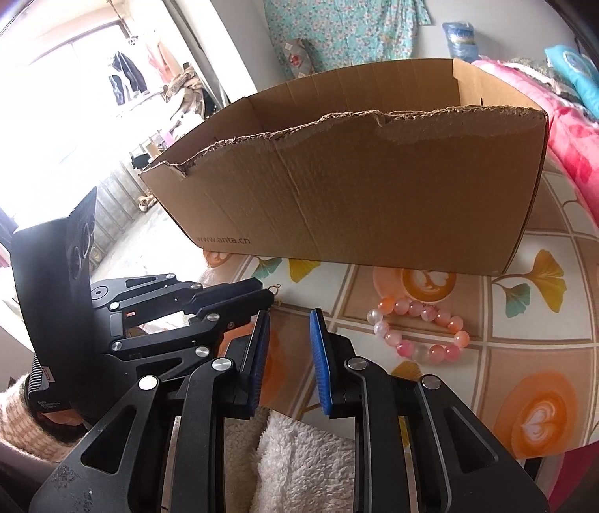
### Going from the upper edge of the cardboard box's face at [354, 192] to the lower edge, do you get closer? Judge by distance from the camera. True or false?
false

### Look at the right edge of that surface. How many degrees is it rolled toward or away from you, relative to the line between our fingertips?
21° toward

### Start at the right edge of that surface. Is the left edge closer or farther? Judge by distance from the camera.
farther

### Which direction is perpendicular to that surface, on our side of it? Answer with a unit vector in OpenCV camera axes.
[-0.35, 0.79, -0.51]

